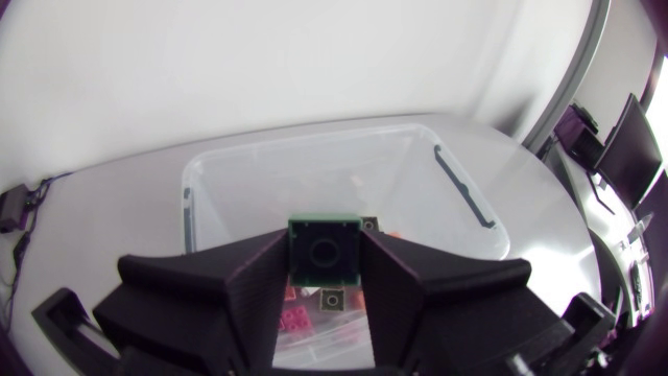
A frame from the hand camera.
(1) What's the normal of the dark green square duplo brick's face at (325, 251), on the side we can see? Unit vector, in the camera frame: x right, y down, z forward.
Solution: x=0.02, y=0.05, z=-1.00
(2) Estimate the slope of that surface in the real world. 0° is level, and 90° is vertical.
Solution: 41 degrees.
